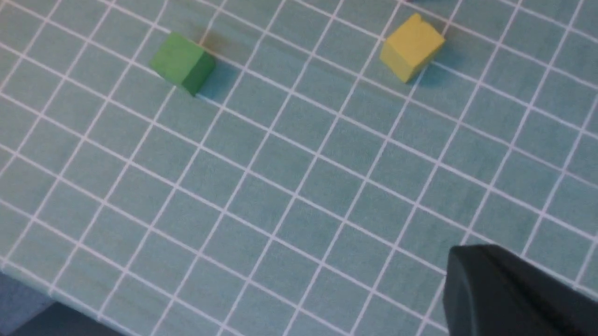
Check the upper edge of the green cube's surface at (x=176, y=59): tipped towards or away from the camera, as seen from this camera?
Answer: Away.
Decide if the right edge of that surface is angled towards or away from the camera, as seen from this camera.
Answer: Towards.
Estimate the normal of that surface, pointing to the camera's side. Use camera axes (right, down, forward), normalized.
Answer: [-0.08, -0.13, -0.99]
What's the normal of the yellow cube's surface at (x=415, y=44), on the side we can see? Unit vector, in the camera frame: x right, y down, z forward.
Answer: [-0.08, -0.14, -0.99]
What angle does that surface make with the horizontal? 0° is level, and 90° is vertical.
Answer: 2 deg.
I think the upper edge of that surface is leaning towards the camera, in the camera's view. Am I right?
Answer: No.
